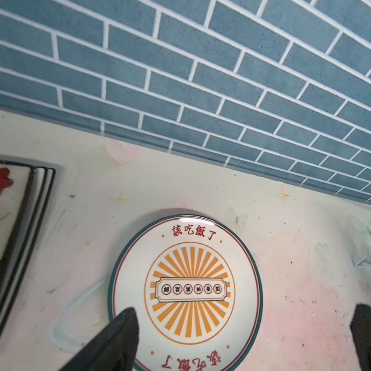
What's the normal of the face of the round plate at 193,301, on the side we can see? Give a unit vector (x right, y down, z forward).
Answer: [0.24, -0.58, -0.78]
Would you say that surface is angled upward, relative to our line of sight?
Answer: yes
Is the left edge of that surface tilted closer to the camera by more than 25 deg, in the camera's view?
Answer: no
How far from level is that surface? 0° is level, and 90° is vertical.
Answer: 1 deg
